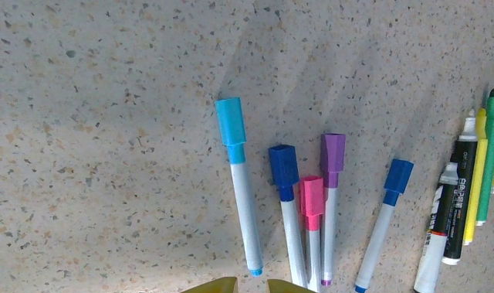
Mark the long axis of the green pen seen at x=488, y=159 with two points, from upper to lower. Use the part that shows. x=493, y=89 and x=483, y=226
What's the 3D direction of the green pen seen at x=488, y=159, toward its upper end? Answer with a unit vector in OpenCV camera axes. [-0.07, -1.00, -0.05]
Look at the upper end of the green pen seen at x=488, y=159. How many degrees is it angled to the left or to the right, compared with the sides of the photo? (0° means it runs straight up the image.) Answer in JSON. {"direction": "right", "degrees": 4}
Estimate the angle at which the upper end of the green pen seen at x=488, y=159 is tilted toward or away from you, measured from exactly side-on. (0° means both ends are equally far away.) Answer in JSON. {"direction": "toward", "degrees": 6}
